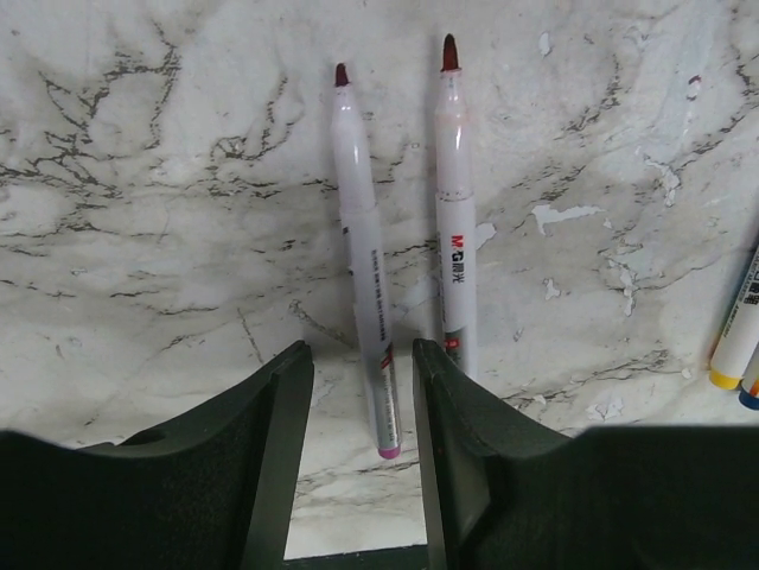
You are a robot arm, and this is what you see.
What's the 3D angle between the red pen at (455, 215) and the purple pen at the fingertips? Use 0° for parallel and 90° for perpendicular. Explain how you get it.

Ends: upper (446, 35); lower (462, 378)
Axis, lower to upper (right, down, forward): (-0.14, -0.80, -0.58)
Other ends: upper (339, 63); lower (391, 458)
Other axis, lower to upper: (-0.10, -0.85, -0.52)
Result: 5°

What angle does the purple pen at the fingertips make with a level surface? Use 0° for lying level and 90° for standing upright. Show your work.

Ends: lower (391, 458); upper (339, 63)
Axis, upper to lower (right, down, forward): (0.10, 0.85, 0.52)
Up: (0.07, 0.56, -0.83)
Result: 3°

